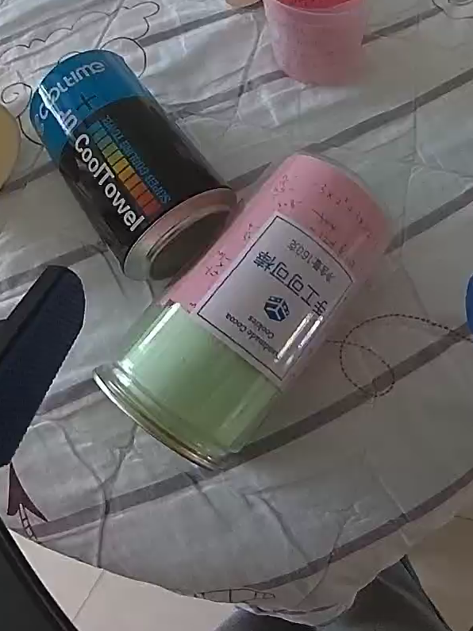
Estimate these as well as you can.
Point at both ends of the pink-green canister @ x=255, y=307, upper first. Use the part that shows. x=347, y=170 and x=157, y=438
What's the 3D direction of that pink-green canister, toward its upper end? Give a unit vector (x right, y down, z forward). (0.57, -0.81, 0.11)
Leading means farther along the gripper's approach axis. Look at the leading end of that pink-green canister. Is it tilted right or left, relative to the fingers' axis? Right
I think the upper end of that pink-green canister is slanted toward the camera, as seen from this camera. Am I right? No
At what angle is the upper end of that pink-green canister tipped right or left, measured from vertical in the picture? Right by 35 degrees
